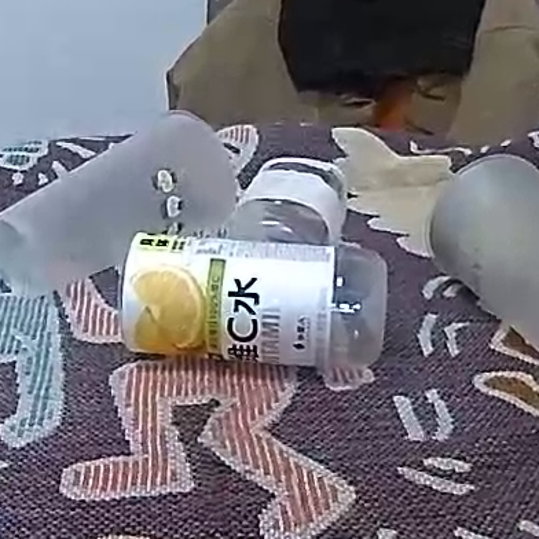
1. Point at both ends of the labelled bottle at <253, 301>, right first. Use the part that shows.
<386, 308> and <121, 294>
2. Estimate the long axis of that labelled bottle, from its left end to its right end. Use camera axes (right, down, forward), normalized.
x=1.00, y=0.05, z=-0.06
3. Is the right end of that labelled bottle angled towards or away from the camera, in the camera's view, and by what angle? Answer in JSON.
{"direction": "towards", "degrees": 4}
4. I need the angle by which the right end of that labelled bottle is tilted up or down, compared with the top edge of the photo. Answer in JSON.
{"direction": "down", "degrees": 3}
